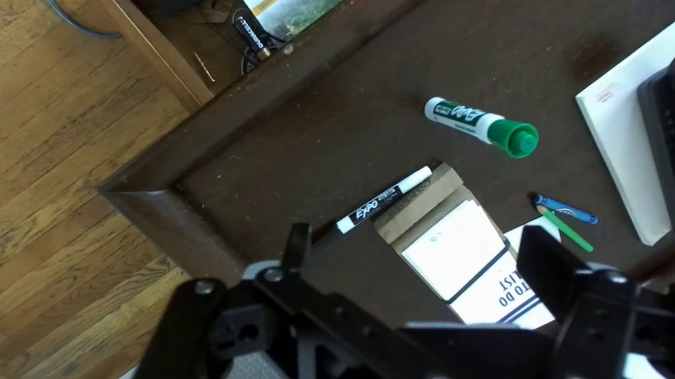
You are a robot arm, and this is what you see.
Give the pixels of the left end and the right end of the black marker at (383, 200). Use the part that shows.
(337, 230) and (430, 169)
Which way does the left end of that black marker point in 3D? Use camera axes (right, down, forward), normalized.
[-0.83, 0.55, 0.07]
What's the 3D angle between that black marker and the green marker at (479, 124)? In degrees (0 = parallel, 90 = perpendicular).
88°.
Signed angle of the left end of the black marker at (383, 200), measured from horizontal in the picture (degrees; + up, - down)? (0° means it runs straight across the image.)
-33
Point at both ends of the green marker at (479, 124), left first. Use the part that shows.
(426, 103) and (537, 146)
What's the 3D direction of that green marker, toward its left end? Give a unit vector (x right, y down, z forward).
[-0.19, -0.36, 0.91]
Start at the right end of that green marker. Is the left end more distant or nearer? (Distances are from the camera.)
More distant.
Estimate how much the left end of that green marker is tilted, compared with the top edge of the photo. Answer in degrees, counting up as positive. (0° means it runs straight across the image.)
21
